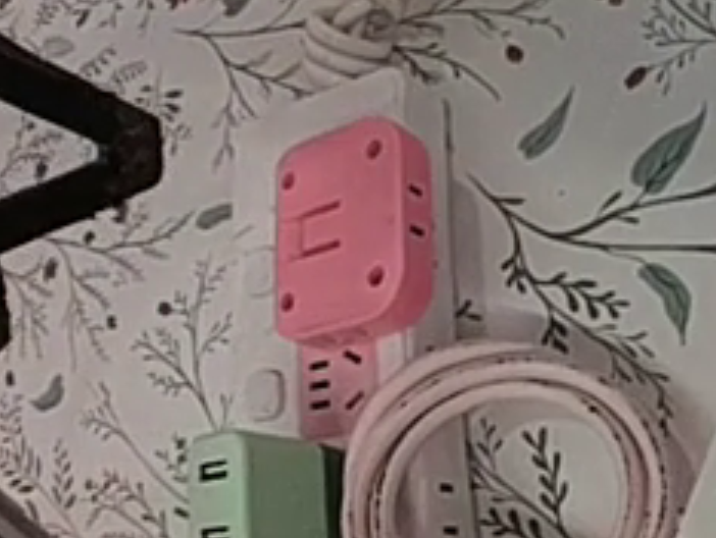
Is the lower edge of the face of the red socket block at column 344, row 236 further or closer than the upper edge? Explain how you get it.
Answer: Normal (right, down, forward): (-0.64, -0.24, -0.73)
Result: closer
